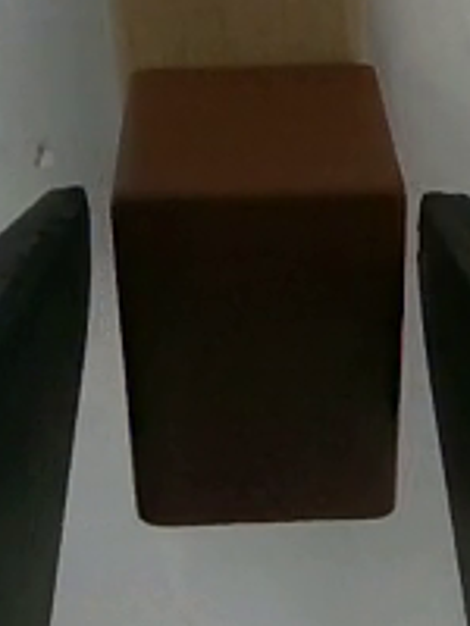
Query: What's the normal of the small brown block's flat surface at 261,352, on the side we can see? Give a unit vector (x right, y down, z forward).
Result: x=0.00, y=0.56, z=-0.83
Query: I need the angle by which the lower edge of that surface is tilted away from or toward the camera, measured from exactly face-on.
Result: Away from the camera by 36°
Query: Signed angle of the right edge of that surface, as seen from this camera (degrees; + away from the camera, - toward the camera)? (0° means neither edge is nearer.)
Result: 1
